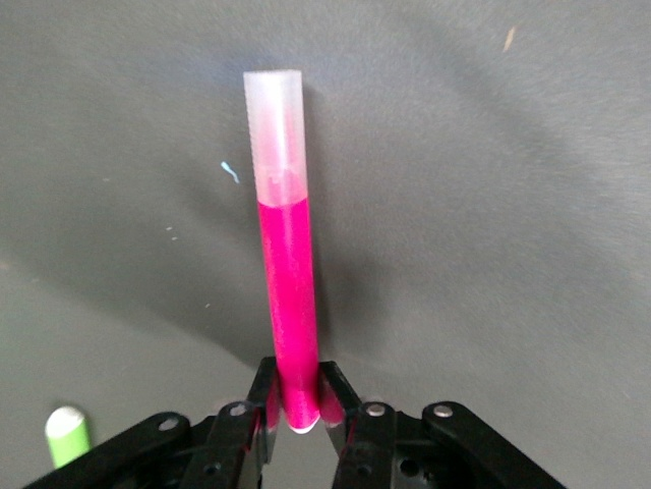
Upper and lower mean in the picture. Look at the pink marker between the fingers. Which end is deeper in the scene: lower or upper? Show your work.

Ends: lower (302, 433); upper (272, 71)
Axis, upper to lower (right, down, forward): x=0.04, y=0.92, z=0.38
Result: Lower

